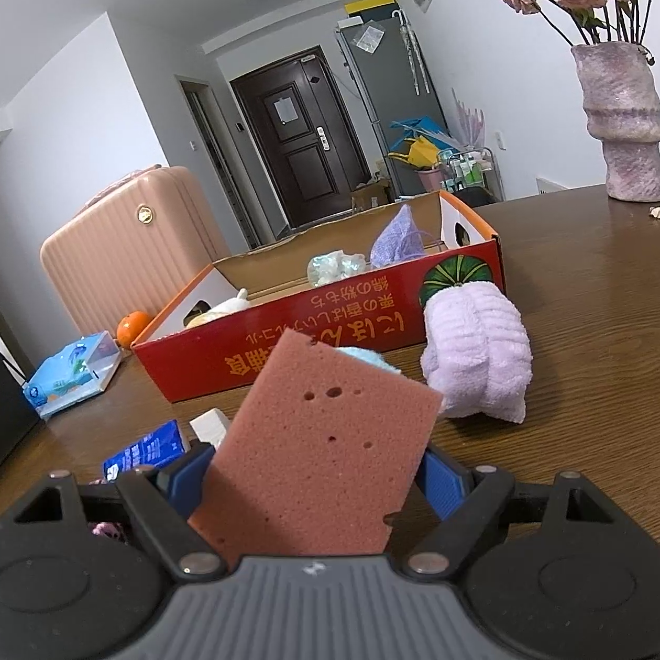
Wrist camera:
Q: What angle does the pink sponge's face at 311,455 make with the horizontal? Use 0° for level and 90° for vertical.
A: 42 degrees.
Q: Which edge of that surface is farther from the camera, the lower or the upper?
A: Upper.
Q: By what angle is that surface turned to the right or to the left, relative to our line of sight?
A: Right by 1 degree.
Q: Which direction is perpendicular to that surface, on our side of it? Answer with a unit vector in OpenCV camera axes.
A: x=0.07, y=-0.46, z=-0.89
